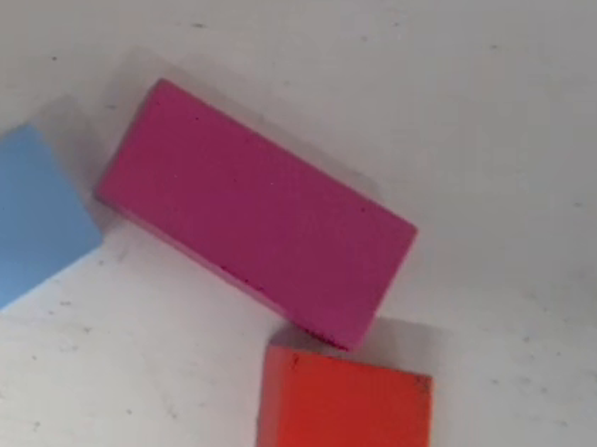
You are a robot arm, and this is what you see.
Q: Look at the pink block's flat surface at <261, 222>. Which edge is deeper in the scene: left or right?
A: right
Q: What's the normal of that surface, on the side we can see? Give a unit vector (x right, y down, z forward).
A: x=0.30, y=-0.07, z=-0.95
